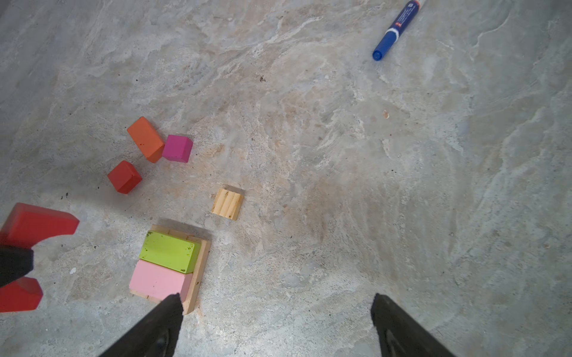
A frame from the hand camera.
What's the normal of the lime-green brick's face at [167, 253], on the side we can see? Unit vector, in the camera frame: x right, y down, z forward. x=-0.07, y=-0.33, z=-0.94
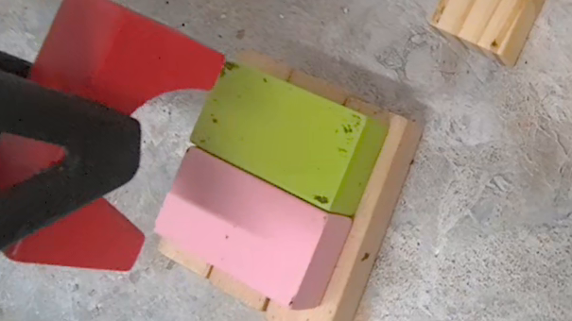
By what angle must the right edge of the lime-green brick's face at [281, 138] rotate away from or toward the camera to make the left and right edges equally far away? turn it away from the camera by 35°
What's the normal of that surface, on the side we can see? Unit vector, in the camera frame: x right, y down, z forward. x=-0.56, y=-0.19, z=-0.81
